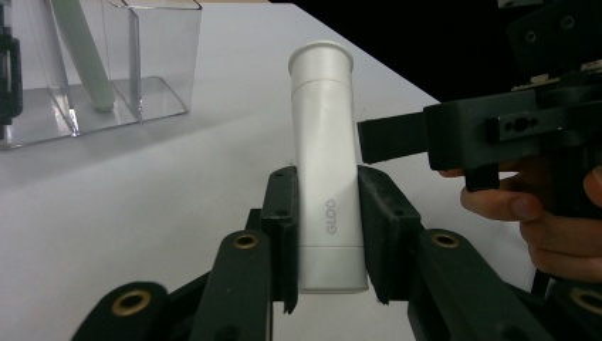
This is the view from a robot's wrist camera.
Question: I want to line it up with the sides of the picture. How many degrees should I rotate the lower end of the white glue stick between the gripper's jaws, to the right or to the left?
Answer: turn it left by 4°

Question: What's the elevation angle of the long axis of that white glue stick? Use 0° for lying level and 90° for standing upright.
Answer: 20°

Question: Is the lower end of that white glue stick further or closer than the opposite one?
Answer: closer

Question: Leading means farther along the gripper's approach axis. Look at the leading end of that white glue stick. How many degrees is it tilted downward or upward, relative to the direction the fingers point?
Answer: up by 48°

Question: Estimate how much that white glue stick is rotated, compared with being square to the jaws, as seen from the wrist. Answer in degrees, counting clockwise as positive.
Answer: -2

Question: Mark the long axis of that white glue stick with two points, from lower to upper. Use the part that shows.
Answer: (x=336, y=293) and (x=317, y=40)

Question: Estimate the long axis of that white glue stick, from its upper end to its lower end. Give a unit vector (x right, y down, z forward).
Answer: x=0.03, y=0.91, z=-0.42

